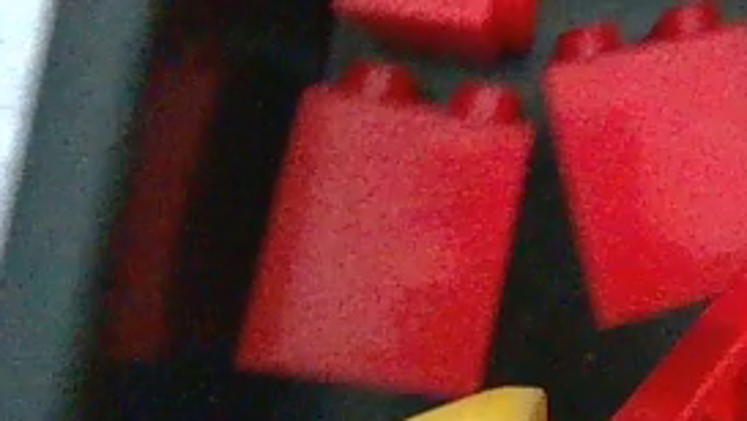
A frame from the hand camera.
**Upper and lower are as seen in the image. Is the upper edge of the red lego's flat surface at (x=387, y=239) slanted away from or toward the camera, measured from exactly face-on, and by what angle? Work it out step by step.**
Normal (right, down, forward): [-0.14, 0.04, -0.99]
Result: Toward the camera by 4 degrees.

